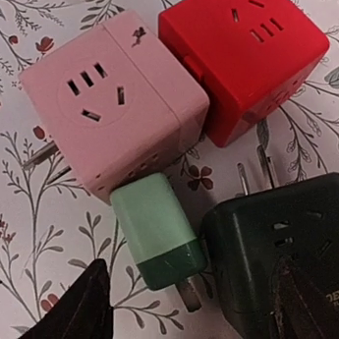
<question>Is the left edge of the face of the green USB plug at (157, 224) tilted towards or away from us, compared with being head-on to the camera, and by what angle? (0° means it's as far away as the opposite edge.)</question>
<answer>away from us by 5°</answer>
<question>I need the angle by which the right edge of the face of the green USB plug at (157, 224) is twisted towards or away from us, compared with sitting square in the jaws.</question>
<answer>away from us by 1°</answer>
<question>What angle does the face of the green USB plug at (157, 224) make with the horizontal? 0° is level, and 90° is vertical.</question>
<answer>5°</answer>
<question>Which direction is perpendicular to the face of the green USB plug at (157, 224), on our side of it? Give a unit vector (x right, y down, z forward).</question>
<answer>x=-0.05, y=-0.27, z=-0.96</answer>
